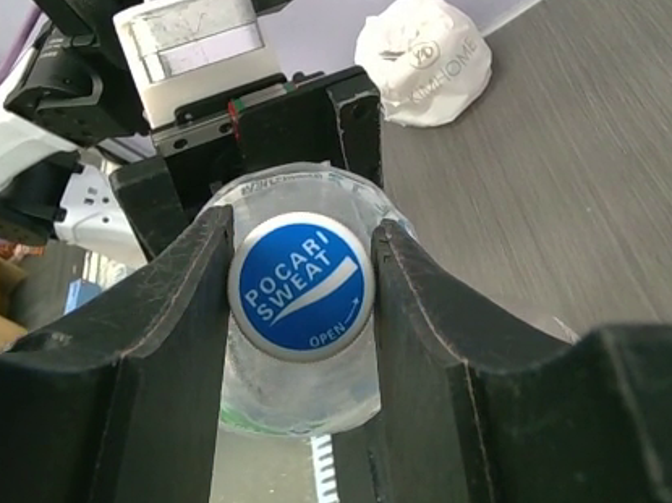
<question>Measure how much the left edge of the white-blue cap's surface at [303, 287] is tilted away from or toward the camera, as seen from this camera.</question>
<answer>Toward by 1 deg.</answer>
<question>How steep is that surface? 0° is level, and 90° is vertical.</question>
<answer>47 deg.</answer>
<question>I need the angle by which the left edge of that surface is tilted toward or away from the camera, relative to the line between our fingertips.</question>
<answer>Toward by 1 deg.</answer>
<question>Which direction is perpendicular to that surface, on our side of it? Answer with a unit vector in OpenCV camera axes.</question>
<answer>x=0.06, y=-0.03, z=-1.00</answer>
